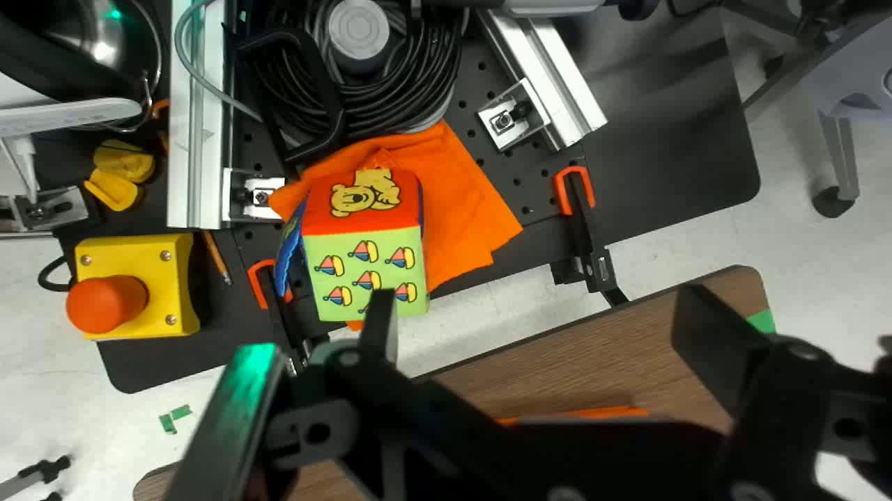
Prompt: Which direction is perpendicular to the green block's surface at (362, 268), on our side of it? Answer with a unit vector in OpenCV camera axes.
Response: (-0.02, 0.28, -0.96)

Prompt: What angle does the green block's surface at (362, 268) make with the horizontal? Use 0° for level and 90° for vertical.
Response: 14°

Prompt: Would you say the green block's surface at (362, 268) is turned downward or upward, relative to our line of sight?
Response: downward

